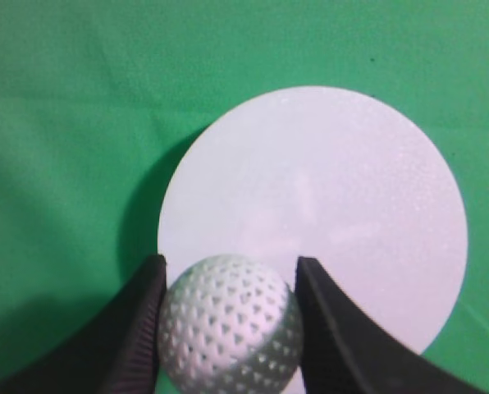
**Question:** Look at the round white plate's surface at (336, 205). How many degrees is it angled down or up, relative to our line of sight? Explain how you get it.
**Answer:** Normal (right, down, forward): (-0.01, 0.02, -1.00)
Result: 2° down

